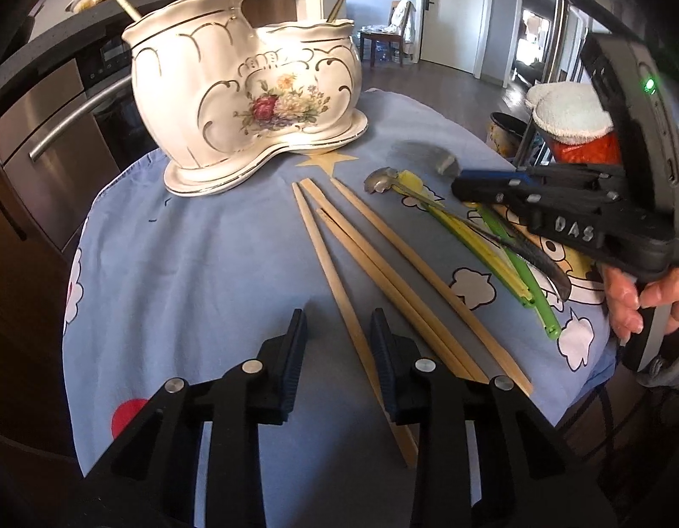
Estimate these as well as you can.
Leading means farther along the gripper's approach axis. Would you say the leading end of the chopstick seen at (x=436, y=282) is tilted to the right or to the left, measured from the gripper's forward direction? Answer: left
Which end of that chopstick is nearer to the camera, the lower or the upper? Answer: lower
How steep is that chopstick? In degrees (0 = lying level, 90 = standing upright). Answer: 1 degree
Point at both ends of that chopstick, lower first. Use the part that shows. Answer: (x=531, y=393) and (x=330, y=178)
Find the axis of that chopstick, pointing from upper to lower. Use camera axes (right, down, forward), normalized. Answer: [0.55, 0.68, -0.48]
